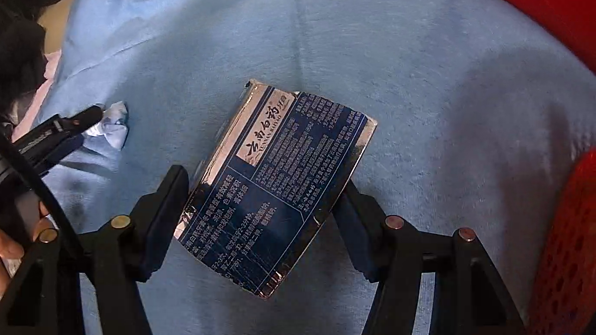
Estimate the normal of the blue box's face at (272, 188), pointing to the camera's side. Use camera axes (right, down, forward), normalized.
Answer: (-0.07, -0.05, -1.00)
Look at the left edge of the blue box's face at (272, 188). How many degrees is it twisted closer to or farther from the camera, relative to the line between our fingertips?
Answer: 13° farther
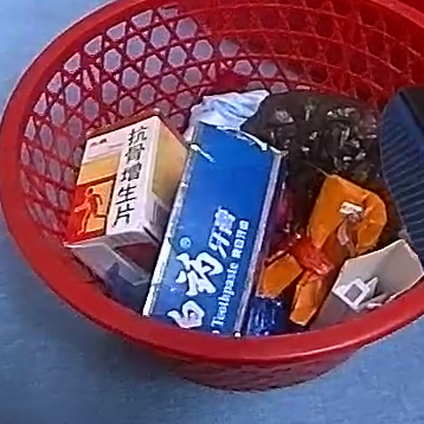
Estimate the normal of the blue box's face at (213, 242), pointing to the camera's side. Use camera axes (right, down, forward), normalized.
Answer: (0.28, -0.20, -0.94)
